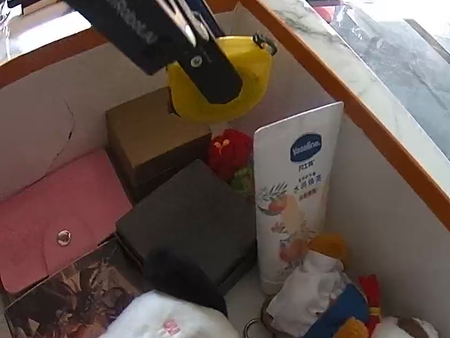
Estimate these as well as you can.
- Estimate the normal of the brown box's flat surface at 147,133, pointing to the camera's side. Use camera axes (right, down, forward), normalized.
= (0.07, -0.63, -0.77)
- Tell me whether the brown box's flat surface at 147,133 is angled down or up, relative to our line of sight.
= up
